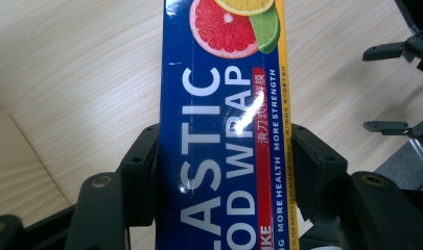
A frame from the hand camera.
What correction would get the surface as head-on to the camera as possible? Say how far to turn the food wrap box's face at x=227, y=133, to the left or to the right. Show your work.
Normal (right, down, forward): x=0.07, y=-0.18, z=-0.98
Result: turn it left by 8°
